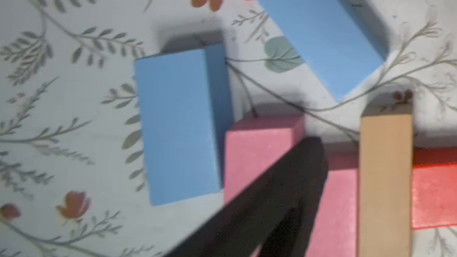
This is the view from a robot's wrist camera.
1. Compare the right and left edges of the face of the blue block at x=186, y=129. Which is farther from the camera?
left
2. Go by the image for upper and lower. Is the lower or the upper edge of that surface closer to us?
upper
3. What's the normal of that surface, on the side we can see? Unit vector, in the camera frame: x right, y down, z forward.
(-0.44, 0.31, -0.84)
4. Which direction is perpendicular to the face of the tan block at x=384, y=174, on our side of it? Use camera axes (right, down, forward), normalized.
(-0.45, 0.30, -0.84)
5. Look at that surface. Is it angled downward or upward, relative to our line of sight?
down
